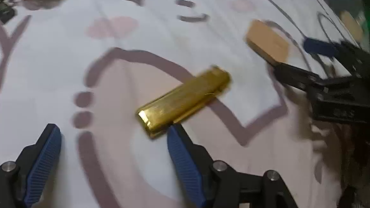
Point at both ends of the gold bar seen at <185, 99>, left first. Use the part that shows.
<141, 126> and <228, 71>
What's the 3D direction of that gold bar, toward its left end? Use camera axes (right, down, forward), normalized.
x=-0.75, y=0.46, z=-0.49
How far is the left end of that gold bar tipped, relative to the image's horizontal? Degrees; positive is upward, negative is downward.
-32
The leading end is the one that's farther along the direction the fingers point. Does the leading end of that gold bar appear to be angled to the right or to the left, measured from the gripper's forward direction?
Right.
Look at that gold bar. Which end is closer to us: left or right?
Left.
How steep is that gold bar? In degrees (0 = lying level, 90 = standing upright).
1°.
